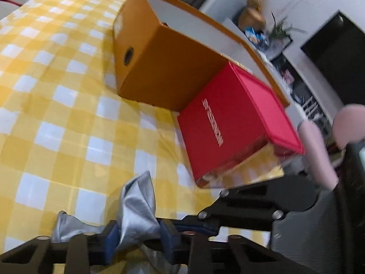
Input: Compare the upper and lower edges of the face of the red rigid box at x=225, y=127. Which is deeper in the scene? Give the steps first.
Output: Normal (right, down, forward): [-0.76, -0.15, -0.63]
Result: upper
